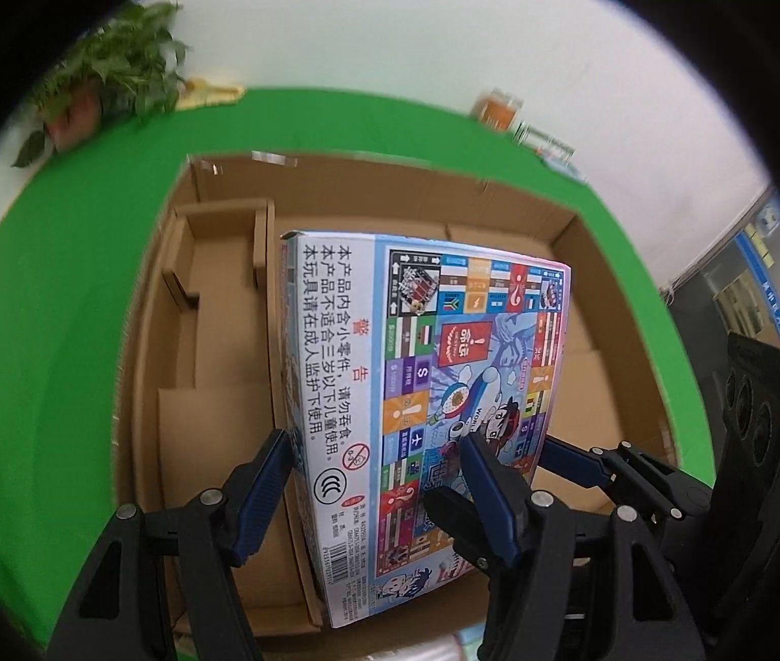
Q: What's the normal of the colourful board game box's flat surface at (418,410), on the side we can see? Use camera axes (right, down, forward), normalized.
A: x=0.46, y=0.15, z=-0.88
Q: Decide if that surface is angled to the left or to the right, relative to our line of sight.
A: to the right
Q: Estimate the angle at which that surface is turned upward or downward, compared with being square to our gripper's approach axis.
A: upward by 2 deg
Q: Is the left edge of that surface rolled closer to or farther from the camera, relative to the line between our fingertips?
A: closer to the camera
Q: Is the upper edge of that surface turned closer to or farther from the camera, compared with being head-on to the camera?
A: closer to the camera
